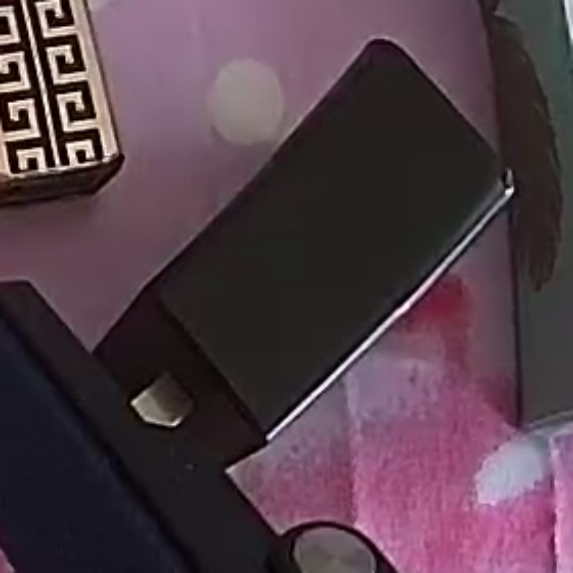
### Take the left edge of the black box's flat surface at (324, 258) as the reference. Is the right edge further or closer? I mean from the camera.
Further

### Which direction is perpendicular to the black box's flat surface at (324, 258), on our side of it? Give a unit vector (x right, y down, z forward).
(0.36, -0.21, -0.91)

